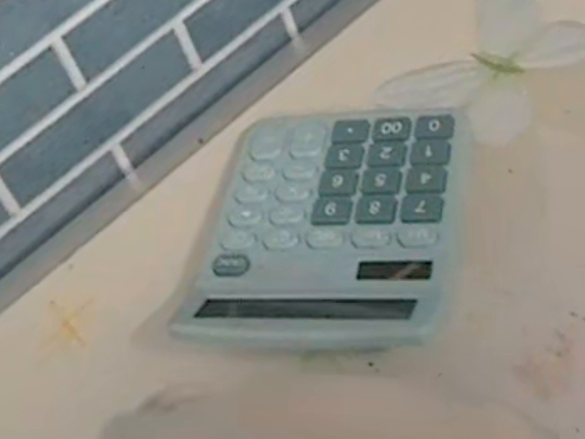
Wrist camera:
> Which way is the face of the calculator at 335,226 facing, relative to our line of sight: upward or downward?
Up
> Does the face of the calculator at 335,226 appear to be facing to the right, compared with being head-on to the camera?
No
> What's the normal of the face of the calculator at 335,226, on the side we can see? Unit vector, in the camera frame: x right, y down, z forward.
[-0.24, -0.69, -0.68]
